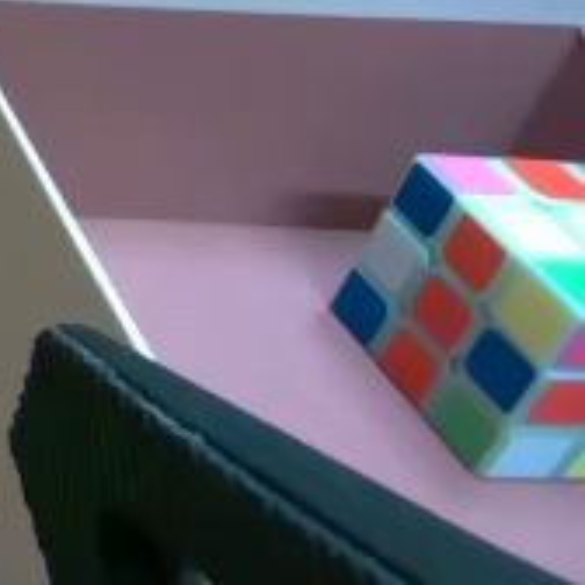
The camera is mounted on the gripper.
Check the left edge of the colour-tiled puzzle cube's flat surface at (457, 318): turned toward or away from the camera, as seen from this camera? Away from the camera.
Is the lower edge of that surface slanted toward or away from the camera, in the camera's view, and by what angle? Away from the camera by 6°.
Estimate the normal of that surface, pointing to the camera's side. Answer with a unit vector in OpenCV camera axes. [-0.82, 0.06, -0.58]
